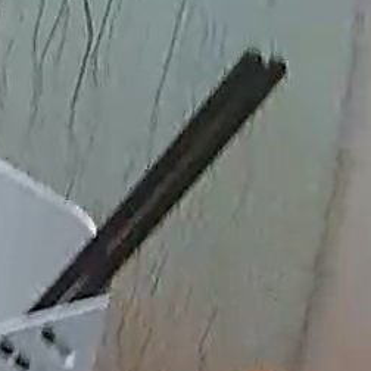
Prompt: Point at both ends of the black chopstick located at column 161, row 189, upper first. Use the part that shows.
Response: column 272, row 54 and column 45, row 321

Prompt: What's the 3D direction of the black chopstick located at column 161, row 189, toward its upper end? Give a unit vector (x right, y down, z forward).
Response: (0.66, -0.74, -0.11)

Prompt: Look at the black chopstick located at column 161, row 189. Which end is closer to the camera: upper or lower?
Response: upper

